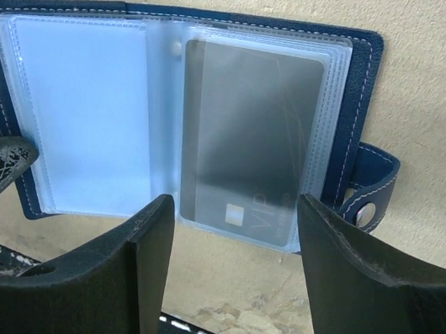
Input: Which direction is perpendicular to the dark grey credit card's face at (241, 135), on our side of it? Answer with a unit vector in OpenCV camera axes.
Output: x=-0.29, y=0.43, z=-0.86
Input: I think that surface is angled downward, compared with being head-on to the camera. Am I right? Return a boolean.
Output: true
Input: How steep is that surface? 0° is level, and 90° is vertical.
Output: 3°
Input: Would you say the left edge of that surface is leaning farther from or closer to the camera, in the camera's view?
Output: farther from the camera
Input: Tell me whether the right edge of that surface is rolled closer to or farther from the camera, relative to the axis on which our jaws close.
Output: closer to the camera
